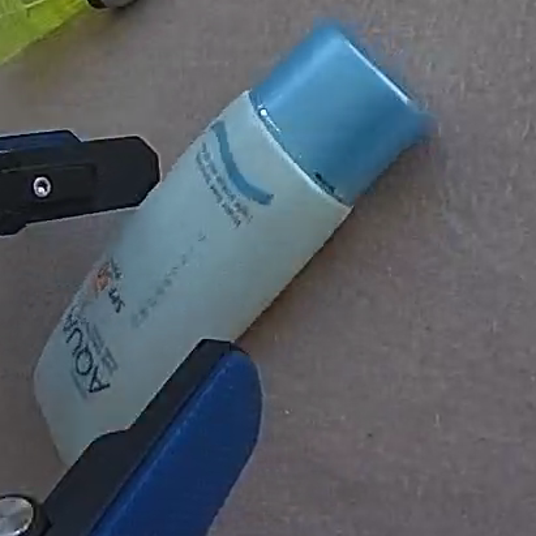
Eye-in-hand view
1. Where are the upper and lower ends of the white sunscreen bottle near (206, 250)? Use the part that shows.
(383, 69) and (41, 438)
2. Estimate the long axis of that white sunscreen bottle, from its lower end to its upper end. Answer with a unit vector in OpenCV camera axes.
(0.68, -0.68, -0.29)
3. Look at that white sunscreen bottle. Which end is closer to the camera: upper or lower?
Upper.
